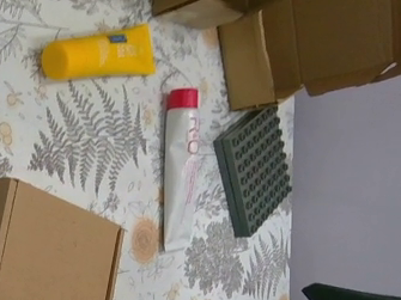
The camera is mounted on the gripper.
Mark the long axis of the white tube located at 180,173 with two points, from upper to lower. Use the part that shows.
184,89 and 177,251
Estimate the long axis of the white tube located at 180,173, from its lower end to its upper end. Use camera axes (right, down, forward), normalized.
x=0.01, y=-1.00, z=0.00
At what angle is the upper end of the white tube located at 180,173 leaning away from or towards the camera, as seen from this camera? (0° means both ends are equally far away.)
2 deg towards.
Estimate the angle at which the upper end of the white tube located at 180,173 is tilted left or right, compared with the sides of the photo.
2 deg right.
